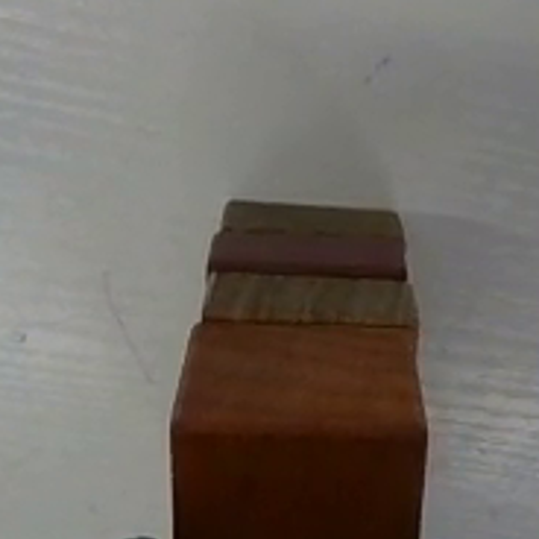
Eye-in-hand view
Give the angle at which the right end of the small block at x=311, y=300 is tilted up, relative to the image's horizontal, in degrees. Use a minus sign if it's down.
-2
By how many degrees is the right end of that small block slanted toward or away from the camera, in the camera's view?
Toward by 1°.
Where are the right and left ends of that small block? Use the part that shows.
x=418, y=304 and x=204, y=297
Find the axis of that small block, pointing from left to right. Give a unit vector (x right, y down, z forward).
(1.00, 0.03, -0.06)
